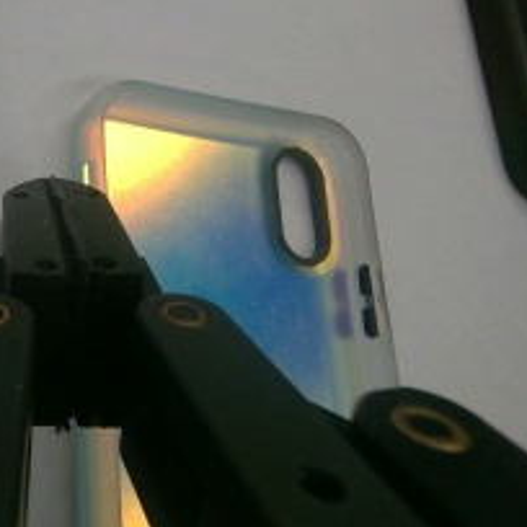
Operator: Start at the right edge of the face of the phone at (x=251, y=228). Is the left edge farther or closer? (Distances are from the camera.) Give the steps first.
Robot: Normal (right, down, forward): (0.66, -0.16, -0.73)
Result: closer
